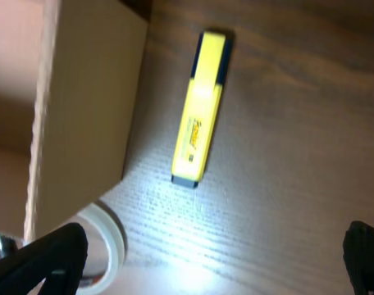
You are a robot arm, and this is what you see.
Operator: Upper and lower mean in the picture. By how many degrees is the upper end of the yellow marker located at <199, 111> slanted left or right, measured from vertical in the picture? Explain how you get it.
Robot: Ends: upper <218, 33>; lower <182, 185>
Result: 13° right.
